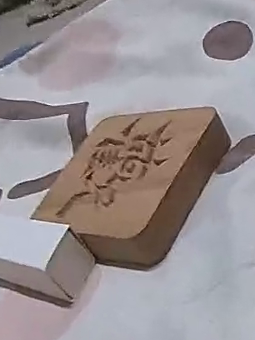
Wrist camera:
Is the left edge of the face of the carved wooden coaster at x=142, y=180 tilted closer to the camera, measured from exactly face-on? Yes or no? No
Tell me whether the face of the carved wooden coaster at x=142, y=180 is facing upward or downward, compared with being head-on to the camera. Up
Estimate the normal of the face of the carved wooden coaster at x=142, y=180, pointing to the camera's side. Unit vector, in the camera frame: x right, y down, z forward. [-0.52, -0.70, -0.49]
